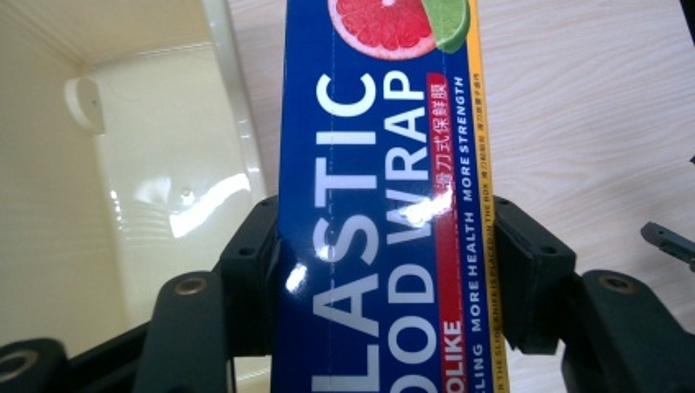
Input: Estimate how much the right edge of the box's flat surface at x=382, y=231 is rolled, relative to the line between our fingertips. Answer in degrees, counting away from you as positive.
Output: 0
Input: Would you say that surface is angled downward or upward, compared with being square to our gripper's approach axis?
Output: upward
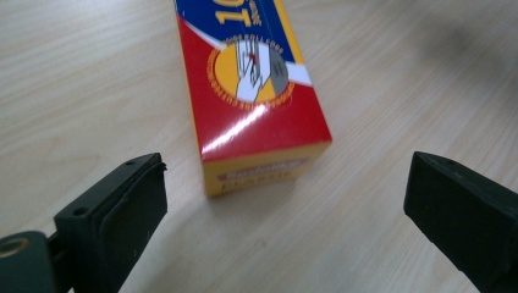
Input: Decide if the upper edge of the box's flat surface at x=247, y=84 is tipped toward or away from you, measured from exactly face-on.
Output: away from me
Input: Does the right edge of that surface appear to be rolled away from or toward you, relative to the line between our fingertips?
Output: away from me
